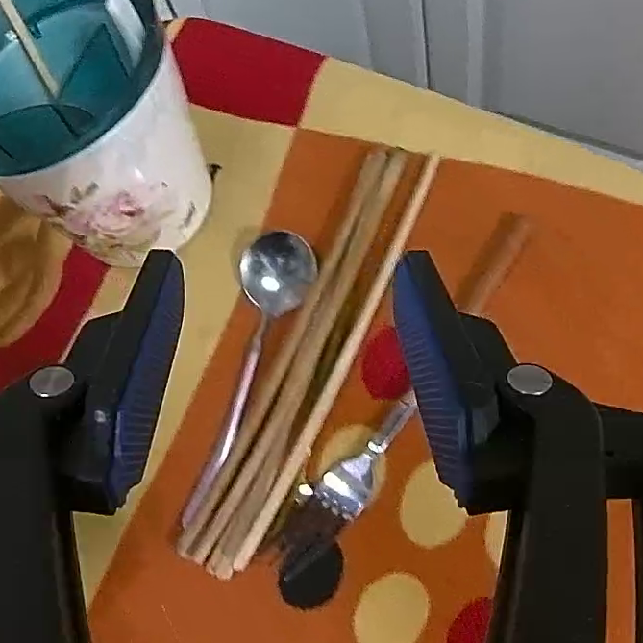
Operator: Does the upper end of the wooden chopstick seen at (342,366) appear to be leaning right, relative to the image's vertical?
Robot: Yes.
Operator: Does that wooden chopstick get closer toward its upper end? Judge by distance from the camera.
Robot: No.
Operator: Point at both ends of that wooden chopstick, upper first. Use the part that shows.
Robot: (435,153) and (234,570)
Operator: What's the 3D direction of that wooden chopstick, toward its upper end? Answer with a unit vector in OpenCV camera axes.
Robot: [0.42, -0.86, 0.28]
